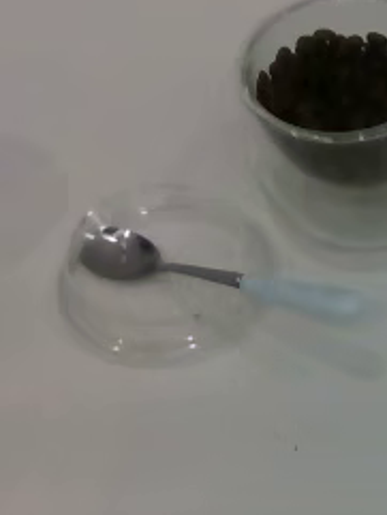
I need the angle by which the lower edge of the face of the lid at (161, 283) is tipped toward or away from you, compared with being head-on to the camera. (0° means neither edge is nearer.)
Toward by 38 degrees
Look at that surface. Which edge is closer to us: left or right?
Right
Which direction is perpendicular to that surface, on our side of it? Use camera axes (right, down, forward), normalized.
[-0.21, -0.62, -0.76]
